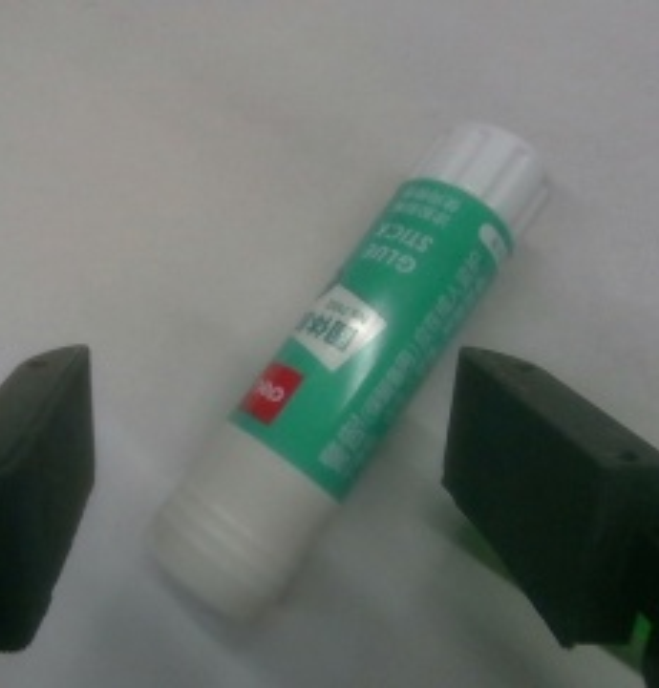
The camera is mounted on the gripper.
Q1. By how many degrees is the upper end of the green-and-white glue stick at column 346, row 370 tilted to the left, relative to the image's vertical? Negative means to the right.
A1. -35

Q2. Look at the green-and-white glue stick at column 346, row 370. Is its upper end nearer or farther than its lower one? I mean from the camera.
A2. Farther

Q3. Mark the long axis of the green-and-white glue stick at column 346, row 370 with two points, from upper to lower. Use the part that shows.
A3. column 512, row 135 and column 189, row 589

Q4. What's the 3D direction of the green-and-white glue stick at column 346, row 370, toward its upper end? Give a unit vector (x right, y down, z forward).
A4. (0.56, -0.79, 0.23)

